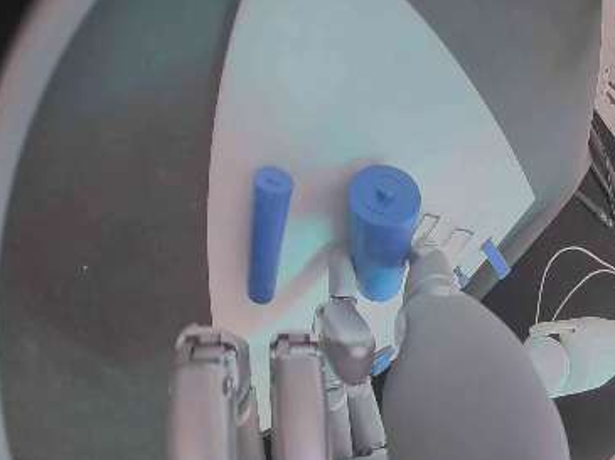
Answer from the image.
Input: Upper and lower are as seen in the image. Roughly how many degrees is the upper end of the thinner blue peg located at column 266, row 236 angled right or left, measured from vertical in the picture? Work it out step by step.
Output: Ends: upper column 274, row 167; lower column 262, row 304
Result: Right by 5°.
